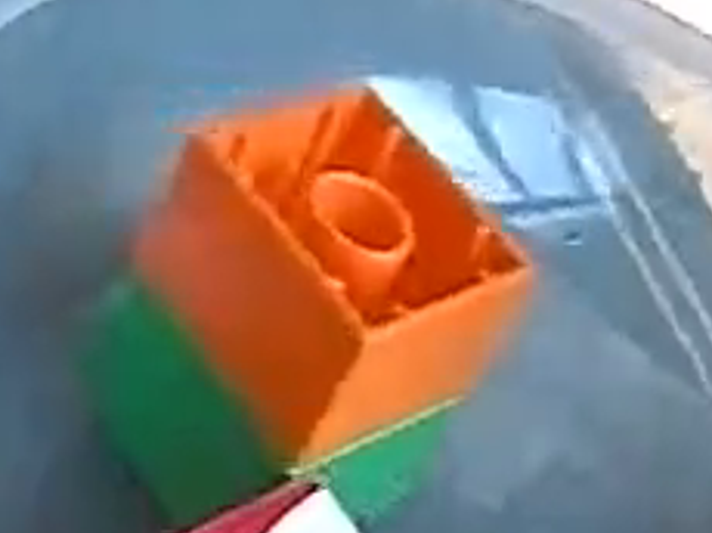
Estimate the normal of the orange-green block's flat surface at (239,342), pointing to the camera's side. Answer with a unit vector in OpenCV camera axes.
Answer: (-0.63, 0.21, -0.75)
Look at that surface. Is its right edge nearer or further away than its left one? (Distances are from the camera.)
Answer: nearer
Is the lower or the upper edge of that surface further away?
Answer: the lower edge
